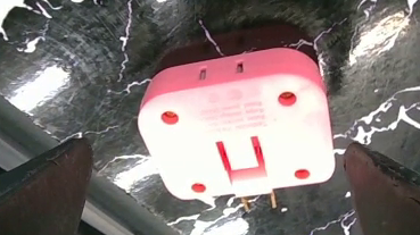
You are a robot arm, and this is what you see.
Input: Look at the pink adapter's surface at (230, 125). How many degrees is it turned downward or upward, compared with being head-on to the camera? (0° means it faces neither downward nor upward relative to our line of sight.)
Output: 42° down
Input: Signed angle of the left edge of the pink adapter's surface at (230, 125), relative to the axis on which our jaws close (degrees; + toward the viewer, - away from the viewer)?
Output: -3
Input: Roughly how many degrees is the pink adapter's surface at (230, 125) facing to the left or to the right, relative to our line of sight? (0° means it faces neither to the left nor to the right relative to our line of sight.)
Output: 4° left
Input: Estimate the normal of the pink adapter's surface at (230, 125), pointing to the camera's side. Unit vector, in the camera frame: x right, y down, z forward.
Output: [-0.08, 0.65, -0.75]
